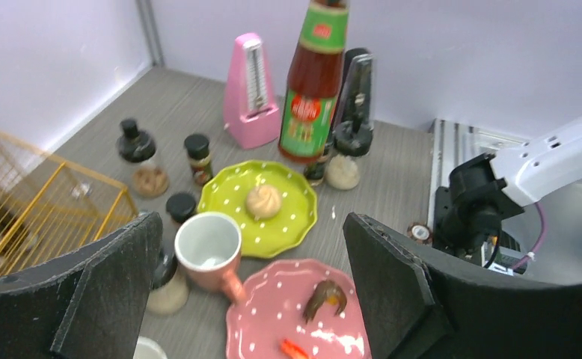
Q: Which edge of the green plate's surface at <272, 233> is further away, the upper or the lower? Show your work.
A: Normal (right, down, forward): x=0.08, y=-0.65, z=-0.76
Result: upper
